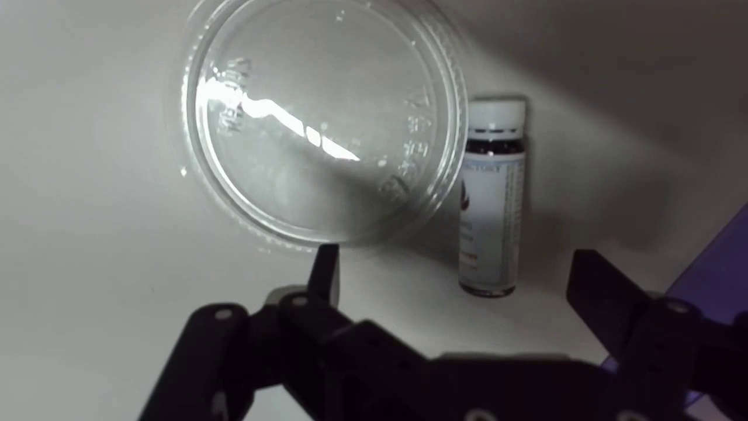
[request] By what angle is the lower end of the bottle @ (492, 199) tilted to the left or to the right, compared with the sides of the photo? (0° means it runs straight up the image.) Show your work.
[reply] Ends: lower (487, 297); upper (497, 99)
Result: 3 deg left
